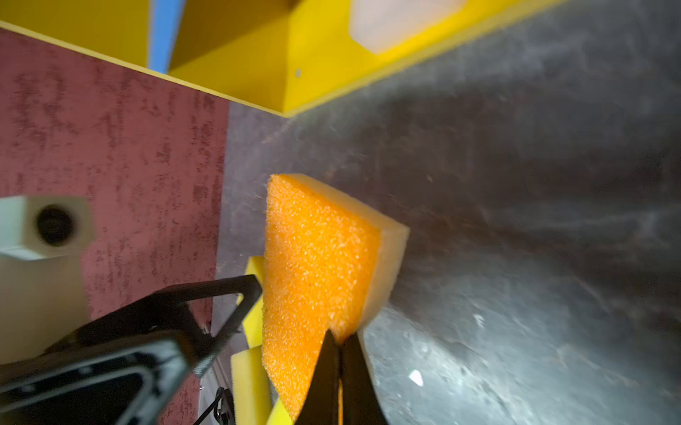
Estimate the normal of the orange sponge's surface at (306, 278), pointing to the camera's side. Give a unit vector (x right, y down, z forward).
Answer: x=-0.77, y=0.06, z=-0.64
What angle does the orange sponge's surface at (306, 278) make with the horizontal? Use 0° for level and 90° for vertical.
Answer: 6 degrees
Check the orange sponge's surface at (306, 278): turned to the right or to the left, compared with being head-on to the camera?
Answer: Left
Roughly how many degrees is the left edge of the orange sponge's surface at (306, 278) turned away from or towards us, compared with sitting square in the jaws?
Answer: 52 degrees away
